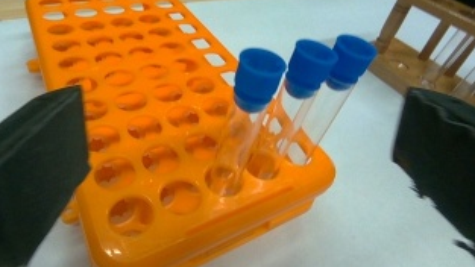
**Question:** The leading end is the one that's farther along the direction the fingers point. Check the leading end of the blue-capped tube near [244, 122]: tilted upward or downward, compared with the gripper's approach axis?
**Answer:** down

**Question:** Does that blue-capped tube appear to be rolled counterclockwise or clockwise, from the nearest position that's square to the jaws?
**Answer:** CW

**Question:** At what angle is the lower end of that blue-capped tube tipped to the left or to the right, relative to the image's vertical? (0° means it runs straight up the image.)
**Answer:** left by 20 deg

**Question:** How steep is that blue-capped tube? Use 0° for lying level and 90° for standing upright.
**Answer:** 86 deg

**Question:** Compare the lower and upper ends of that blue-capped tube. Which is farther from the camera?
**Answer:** lower

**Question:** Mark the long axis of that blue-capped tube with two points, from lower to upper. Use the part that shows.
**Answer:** [217, 194] and [269, 51]

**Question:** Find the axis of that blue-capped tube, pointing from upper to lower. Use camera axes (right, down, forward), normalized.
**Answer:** [-0.22, 0.62, 0.75]

